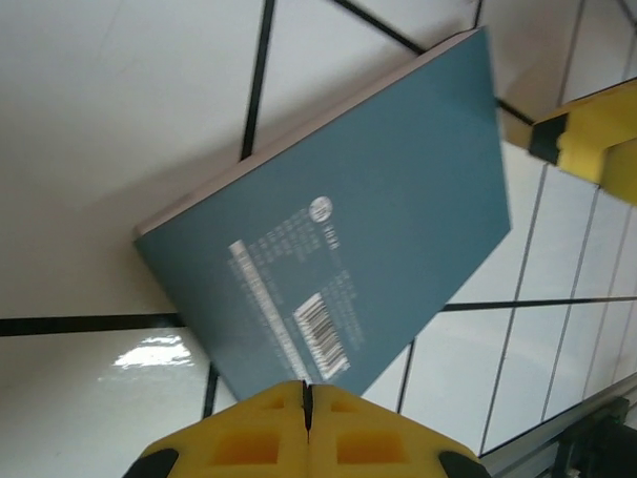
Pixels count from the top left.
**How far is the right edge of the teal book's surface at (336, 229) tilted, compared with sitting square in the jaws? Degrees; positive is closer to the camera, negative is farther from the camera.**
-38

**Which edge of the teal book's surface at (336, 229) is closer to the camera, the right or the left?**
left

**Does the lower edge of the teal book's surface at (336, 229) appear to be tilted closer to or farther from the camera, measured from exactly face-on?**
farther

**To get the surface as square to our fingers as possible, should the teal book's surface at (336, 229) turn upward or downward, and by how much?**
turn it down by 13 degrees

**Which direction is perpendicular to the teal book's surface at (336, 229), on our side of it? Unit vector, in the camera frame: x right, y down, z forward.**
[0.64, 0.16, -0.75]

